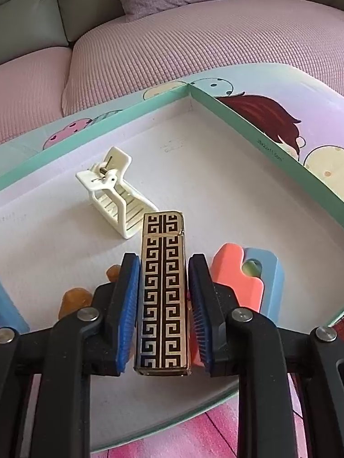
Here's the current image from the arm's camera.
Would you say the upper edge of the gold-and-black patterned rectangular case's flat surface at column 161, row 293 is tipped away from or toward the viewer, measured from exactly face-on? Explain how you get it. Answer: Normal (right, down, forward): x=0.01, y=-0.62, z=-0.78
Result: Away from the viewer.
